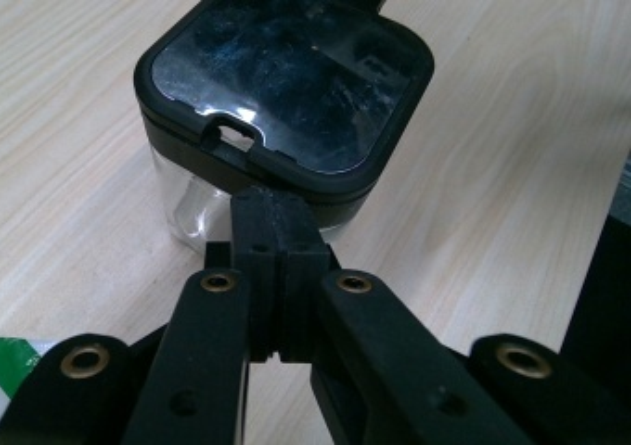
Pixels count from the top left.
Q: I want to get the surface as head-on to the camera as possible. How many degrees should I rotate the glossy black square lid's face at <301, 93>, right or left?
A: Turn it 14 degrees left
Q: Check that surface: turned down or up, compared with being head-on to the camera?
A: Up
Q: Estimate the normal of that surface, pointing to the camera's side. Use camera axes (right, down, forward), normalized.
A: [0.23, -0.43, -0.87]
